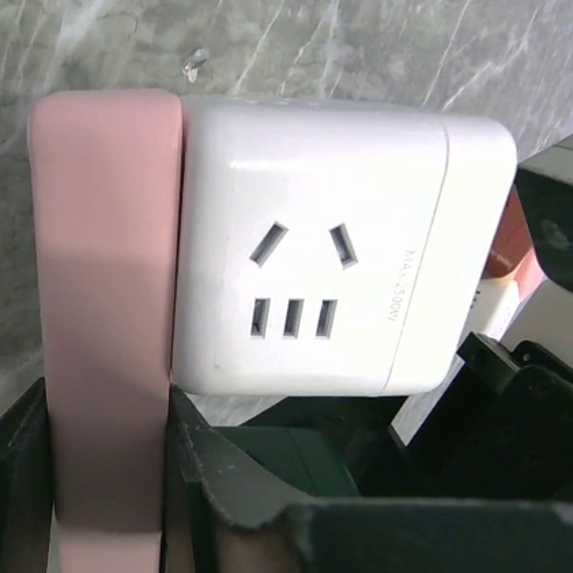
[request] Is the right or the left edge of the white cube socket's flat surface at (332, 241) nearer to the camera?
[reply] the left edge
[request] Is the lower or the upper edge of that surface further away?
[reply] the lower edge
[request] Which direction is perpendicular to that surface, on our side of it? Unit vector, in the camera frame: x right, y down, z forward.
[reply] x=0.25, y=0.35, z=-0.90
